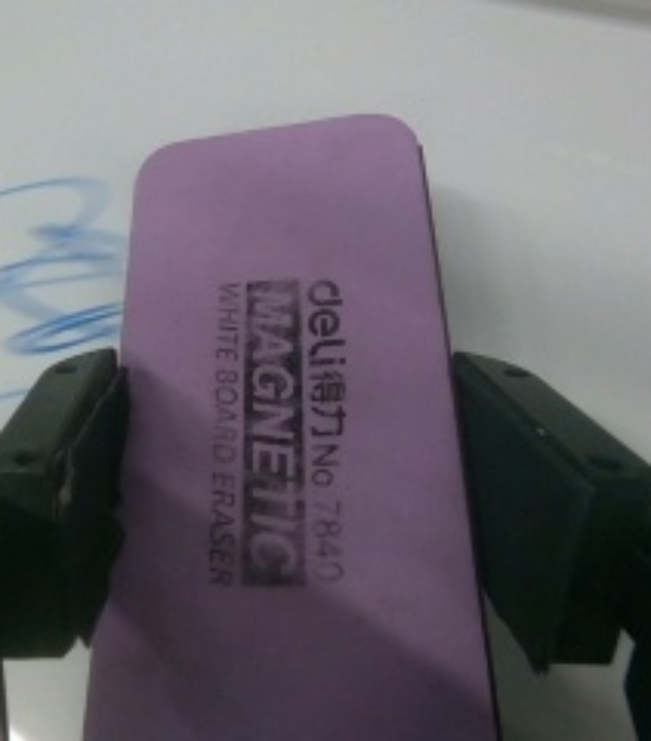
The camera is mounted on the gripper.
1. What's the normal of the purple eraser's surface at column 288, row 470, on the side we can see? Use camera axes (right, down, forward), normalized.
x=-0.03, y=-0.35, z=-0.93
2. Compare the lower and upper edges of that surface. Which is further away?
Upper
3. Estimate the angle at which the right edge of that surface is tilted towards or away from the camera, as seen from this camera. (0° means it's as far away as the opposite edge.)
5 degrees towards
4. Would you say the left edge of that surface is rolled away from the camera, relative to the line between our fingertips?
Yes
